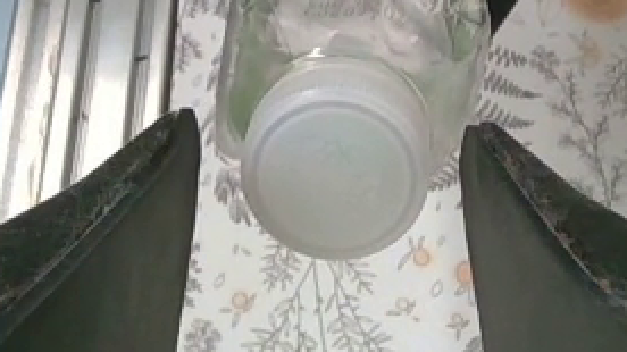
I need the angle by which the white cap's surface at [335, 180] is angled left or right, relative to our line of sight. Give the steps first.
Normal (right, down, forward): (-0.05, 0.45, -0.89)
Result: 1° left
